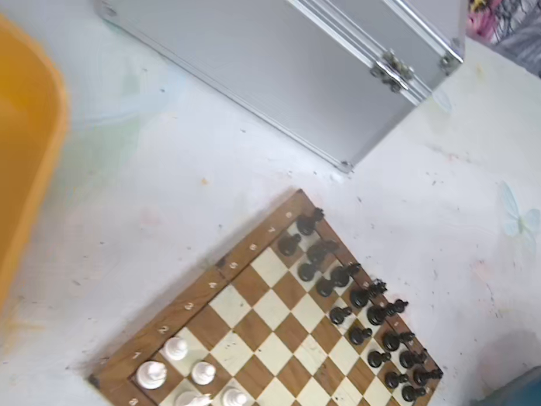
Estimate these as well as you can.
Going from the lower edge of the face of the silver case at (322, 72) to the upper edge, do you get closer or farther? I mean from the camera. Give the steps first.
Normal (right, down, forward): x=-0.24, y=0.80, z=-0.55
Result: closer
